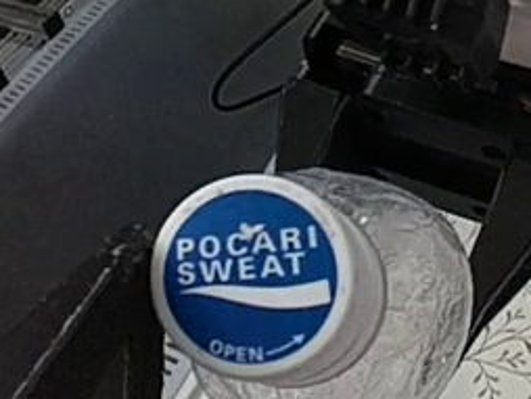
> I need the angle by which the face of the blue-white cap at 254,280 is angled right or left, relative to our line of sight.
Left by 20 deg
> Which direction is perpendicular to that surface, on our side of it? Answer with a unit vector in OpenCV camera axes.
[-0.33, -0.07, -0.94]
